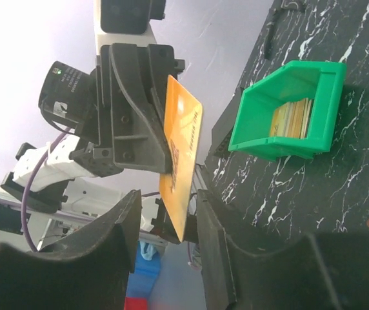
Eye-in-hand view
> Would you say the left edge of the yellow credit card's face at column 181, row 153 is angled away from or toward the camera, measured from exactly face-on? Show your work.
Normal (right, down, forward): [-0.94, 0.05, -0.34]
Result: away
